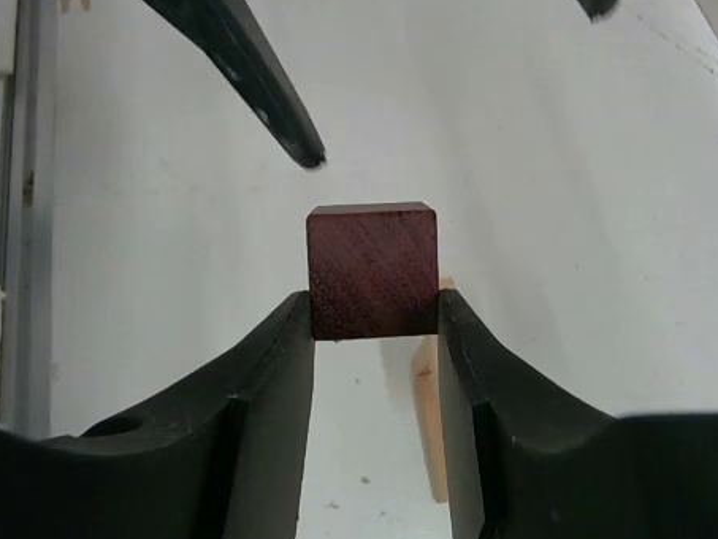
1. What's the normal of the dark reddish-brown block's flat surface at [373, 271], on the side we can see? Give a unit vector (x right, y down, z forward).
(-0.02, 0.16, -0.99)
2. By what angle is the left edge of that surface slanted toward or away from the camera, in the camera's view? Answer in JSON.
{"direction": "none", "degrees": 0}
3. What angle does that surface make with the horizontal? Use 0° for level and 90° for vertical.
33 deg
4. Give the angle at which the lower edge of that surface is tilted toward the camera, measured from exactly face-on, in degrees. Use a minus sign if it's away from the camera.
-9
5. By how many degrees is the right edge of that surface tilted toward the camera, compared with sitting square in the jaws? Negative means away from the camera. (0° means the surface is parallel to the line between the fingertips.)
-3
